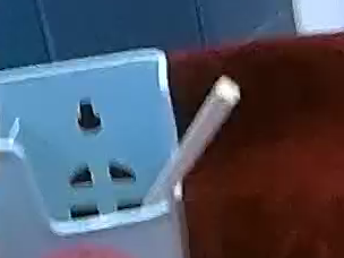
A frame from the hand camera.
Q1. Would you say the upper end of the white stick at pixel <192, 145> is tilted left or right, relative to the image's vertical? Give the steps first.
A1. Ends: upper <234, 81>; lower <149, 208>
Result: right

